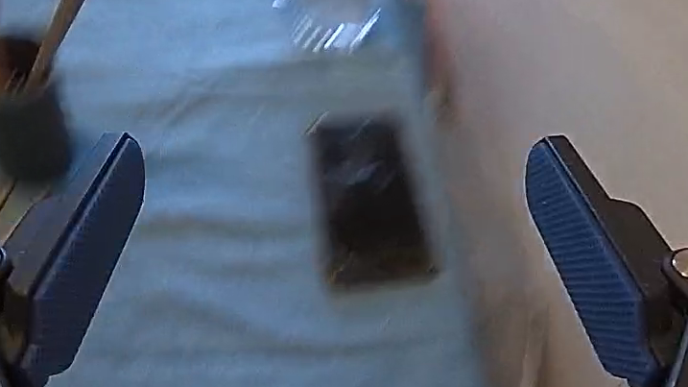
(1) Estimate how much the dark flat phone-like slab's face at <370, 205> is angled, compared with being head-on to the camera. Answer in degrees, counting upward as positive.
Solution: 38
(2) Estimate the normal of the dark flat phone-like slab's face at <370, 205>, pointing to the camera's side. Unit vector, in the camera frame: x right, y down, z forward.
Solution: [-0.02, -0.63, -0.77]
